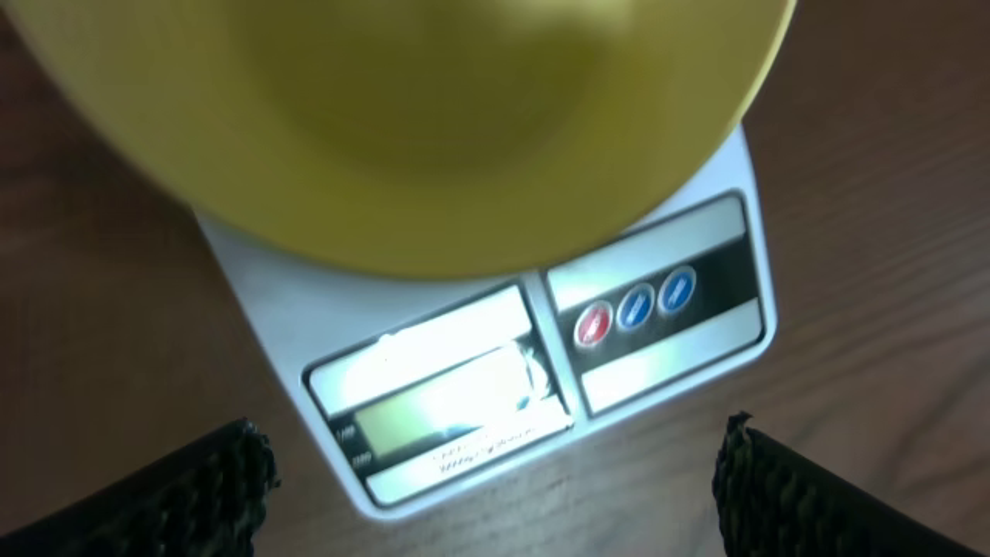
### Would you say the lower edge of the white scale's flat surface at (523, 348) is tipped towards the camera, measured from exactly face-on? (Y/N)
N

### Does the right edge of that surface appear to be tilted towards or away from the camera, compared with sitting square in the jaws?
away

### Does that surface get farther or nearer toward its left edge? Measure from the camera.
nearer

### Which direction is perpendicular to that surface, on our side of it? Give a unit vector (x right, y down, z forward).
[0.21, 0.27, -0.94]

